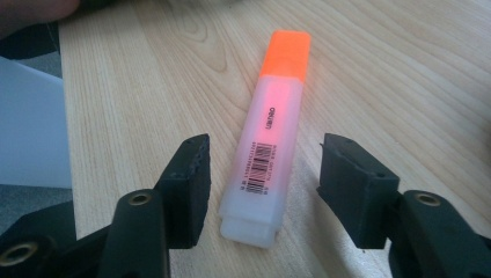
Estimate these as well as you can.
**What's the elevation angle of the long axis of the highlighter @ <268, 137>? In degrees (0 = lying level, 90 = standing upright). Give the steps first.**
Ends: lower <244, 242>; upper <292, 30>
Axis, upper to lower (right, down, forward): [-0.23, 0.85, -0.48]
Up: [-0.09, -0.54, -0.83]
Result: 2 deg

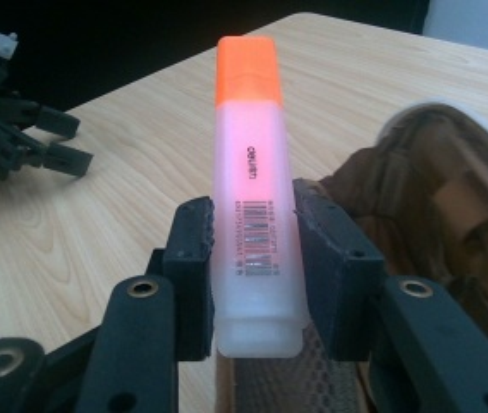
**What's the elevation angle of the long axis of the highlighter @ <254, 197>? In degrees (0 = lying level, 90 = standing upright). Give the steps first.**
Ends: lower <262, 357>; upper <246, 35>
Axis, upper to lower (right, down, forward): [0.03, 0.90, -0.44]
Up: [-0.11, -0.72, -0.68]
Result: 21 deg

